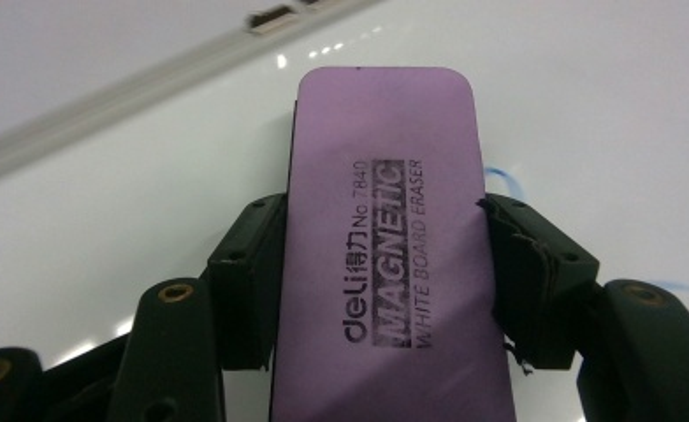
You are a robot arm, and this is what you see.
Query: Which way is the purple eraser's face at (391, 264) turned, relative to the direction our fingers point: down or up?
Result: Up.
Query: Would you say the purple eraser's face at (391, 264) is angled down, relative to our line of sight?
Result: No.
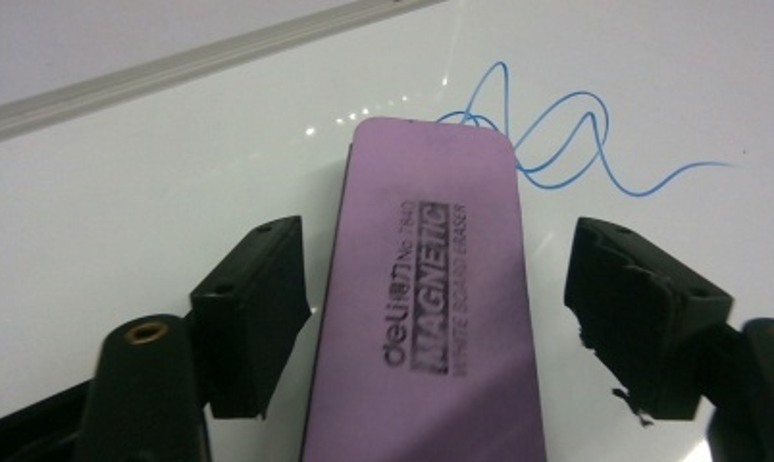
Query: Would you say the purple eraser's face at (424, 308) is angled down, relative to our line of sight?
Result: No.
